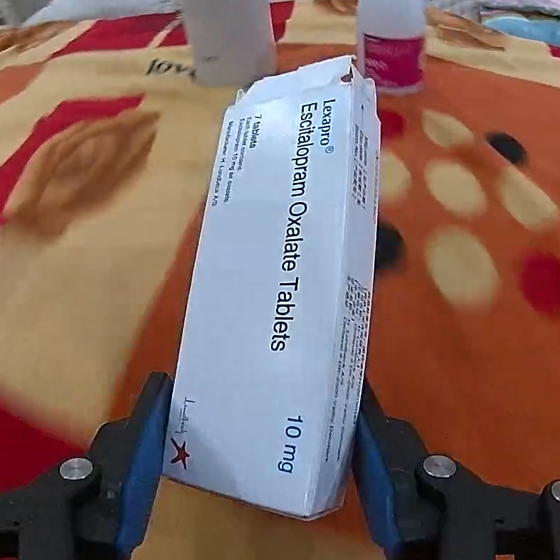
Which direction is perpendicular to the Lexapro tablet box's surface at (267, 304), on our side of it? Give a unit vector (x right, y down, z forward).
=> (-0.47, -0.28, -0.84)
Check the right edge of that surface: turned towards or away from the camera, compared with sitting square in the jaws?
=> Towards.
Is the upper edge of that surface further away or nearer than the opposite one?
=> Further away.
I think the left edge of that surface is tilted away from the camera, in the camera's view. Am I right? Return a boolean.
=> True
